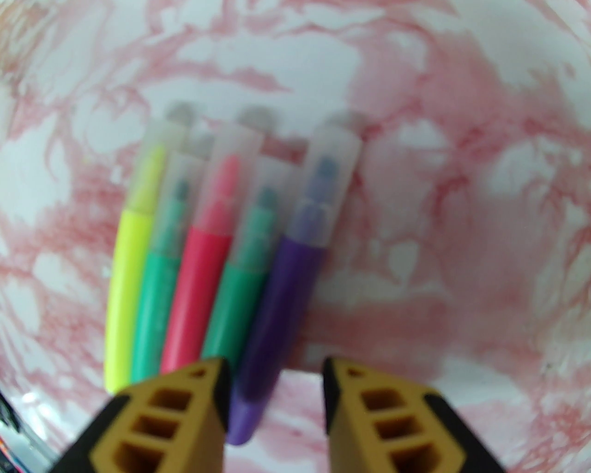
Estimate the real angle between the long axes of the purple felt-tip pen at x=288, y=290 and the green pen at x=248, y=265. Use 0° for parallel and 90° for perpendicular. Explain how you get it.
Ends: upper x=340, y=127; lower x=231, y=444
Axis, lower to upper (right, down, forward): [0.31, -0.95, -0.05]
Other ends: upper x=281, y=160; lower x=216, y=367
Other axis, lower to upper: [0.31, -0.95, -0.06]
Result: 1 degree
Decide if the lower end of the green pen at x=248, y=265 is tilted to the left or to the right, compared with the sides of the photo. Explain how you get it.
Ends: lower x=216, y=367; upper x=281, y=160
Result: left
